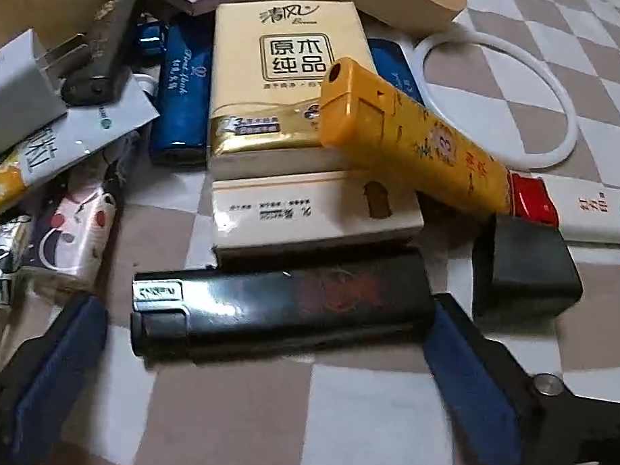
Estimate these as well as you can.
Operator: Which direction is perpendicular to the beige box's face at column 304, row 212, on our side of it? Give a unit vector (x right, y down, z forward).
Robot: x=0.12, y=-0.34, z=-0.93
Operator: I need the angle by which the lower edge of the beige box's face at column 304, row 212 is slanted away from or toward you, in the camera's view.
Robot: 22 degrees toward
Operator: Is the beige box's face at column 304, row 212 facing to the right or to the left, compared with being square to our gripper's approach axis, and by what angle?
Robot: 2 degrees right
